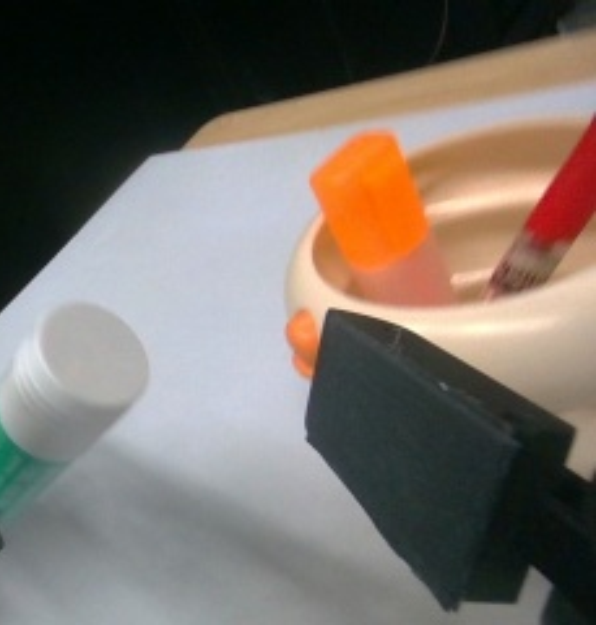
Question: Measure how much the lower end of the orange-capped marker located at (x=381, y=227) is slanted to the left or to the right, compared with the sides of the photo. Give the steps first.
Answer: Ends: lower (x=421, y=312); upper (x=341, y=144)
Result: To the right by 25°.

